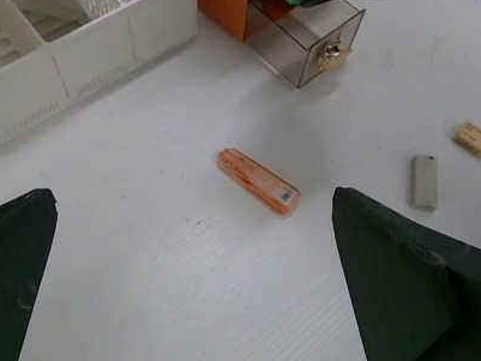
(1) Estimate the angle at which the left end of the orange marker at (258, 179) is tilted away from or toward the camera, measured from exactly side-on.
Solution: 15° away
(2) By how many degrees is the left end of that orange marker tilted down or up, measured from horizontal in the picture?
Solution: 35° up
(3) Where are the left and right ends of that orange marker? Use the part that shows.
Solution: (220, 153) and (296, 206)
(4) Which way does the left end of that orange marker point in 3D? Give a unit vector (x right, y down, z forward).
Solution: (-0.78, -0.56, 0.29)
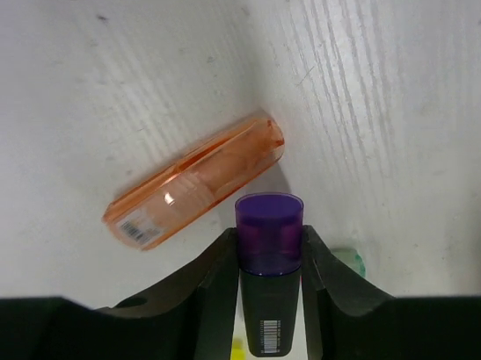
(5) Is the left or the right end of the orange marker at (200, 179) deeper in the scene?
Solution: left
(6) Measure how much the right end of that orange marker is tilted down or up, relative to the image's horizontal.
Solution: 34° up
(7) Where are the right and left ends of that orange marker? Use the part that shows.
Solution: (279, 127) and (114, 236)
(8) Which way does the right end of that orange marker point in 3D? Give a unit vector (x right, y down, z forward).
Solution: (0.81, -0.53, -0.25)
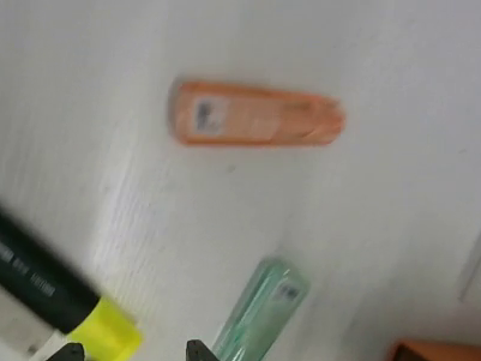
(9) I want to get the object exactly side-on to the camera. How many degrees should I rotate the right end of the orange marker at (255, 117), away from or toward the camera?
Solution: turn it 30° toward the camera
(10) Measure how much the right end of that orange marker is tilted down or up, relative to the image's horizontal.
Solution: 3° down
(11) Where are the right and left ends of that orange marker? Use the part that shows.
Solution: (344, 122) and (171, 112)
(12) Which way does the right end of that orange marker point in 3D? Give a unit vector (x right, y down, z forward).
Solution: (0.88, 0.03, 0.47)
